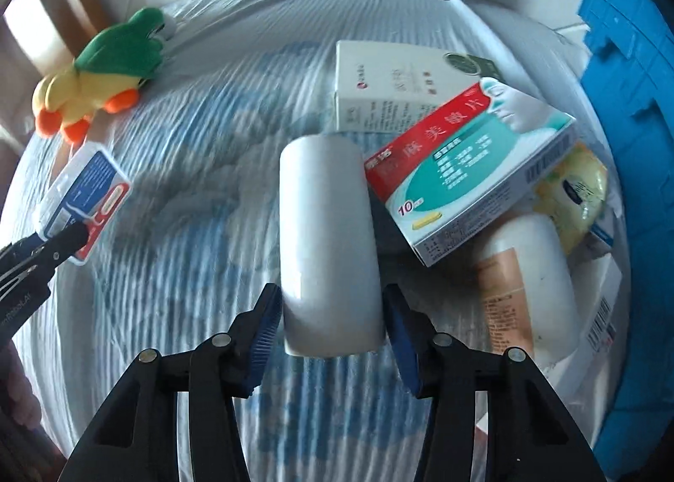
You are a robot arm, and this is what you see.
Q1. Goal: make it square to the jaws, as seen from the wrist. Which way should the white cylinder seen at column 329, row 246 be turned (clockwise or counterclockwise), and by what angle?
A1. turn it CW by 5 degrees

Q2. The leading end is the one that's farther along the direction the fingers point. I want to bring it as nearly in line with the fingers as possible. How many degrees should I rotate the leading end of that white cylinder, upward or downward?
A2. turn it down by 57 degrees

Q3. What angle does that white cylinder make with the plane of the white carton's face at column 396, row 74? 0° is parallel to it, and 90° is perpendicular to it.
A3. 2 degrees

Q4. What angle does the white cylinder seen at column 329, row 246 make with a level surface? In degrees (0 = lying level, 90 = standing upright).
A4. 3 degrees

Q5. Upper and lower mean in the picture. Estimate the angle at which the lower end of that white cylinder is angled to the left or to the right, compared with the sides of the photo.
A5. right by 4 degrees

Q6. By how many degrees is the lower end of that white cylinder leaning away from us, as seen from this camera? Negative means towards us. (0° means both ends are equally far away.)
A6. -15

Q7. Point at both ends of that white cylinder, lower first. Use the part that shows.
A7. column 338, row 357 and column 320, row 133

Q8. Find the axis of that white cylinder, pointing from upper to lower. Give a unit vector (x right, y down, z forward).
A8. x=0.08, y=0.97, z=-0.24

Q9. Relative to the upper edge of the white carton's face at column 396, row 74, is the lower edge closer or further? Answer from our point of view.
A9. closer

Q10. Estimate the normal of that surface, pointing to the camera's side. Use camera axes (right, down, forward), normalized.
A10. x=-0.03, y=-0.26, z=-0.96

